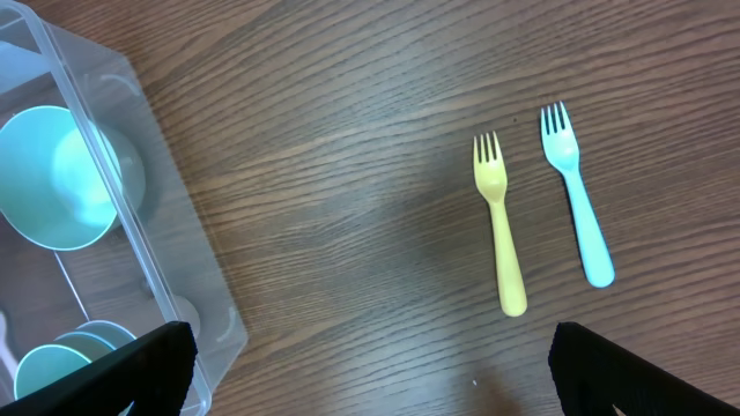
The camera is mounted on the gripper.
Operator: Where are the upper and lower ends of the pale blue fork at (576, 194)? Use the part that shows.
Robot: (548, 105) and (605, 286)
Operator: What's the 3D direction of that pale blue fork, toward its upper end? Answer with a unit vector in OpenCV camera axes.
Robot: (-0.35, -0.93, -0.10)
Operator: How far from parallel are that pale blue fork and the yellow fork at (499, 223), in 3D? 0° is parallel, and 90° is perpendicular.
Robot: 8 degrees
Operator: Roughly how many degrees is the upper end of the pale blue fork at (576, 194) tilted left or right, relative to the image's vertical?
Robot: 18 degrees left
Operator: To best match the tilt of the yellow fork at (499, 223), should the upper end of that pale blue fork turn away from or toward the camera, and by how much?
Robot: turn it 3 degrees away from the camera
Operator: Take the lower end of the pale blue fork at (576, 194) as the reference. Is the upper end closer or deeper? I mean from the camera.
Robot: closer
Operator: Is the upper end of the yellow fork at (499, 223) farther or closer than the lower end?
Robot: closer
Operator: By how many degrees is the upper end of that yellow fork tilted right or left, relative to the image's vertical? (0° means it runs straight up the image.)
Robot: 10 degrees left
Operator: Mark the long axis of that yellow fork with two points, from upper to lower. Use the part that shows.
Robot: (483, 134) and (516, 316)
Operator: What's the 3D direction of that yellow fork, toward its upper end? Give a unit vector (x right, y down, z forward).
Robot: (-0.21, -0.97, -0.11)
